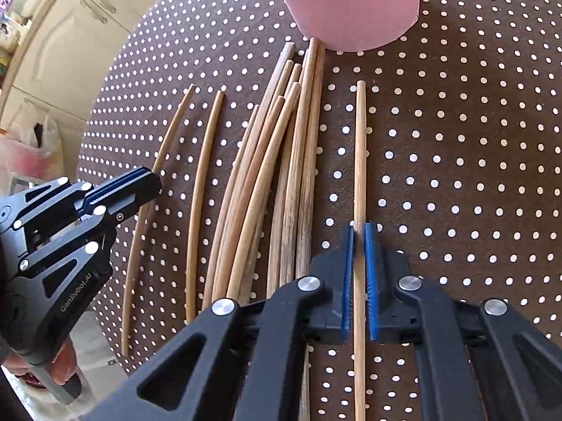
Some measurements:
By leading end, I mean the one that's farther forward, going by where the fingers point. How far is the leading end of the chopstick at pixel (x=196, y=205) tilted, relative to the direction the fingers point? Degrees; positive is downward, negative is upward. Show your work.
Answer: Ends: upper (x=220, y=90); lower (x=191, y=322)
Axis, lower to upper (right, down, forward): [0.13, -0.99, 0.00]
Fingers: [0.26, -0.42, 0.87]
Result: -63
